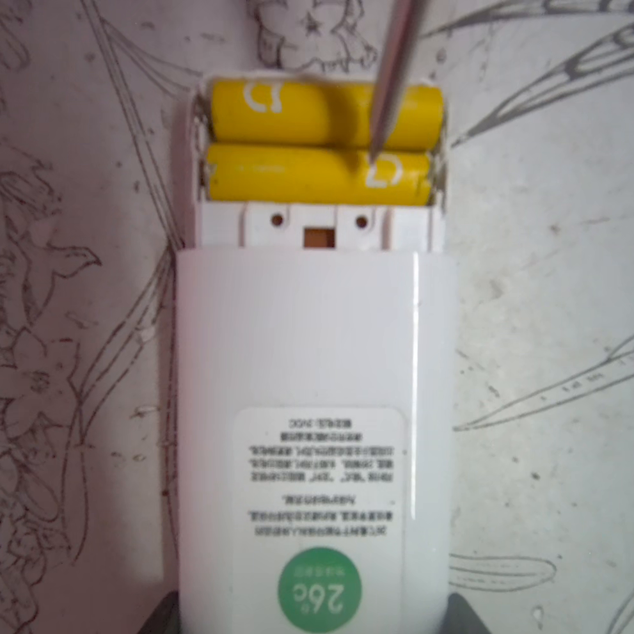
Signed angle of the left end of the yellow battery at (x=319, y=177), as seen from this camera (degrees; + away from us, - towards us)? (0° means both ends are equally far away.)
-2

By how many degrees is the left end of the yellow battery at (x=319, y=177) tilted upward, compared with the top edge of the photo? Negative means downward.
4

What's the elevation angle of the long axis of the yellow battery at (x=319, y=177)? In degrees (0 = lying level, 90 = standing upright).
1°

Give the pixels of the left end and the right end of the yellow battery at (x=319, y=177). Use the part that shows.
(x=206, y=168) and (x=431, y=186)

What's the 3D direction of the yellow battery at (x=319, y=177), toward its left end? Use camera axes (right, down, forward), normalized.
x=-1.00, y=-0.06, z=-0.04

